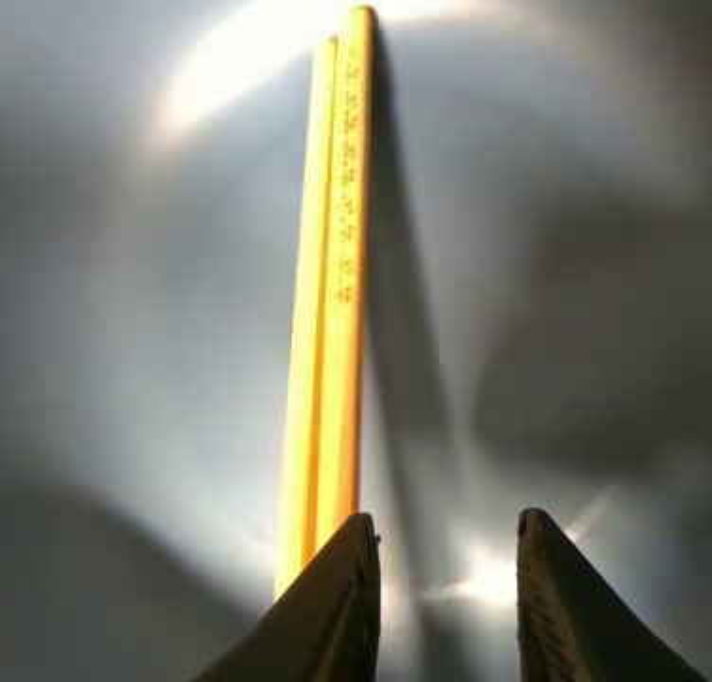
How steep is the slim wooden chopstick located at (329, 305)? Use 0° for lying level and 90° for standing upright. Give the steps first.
Ends: upper (346, 4); lower (314, 595)
Axis, lower to upper (right, down, forward): (0.04, -0.95, 0.31)
Up: (-0.36, -0.04, -0.93)
Result: 16°
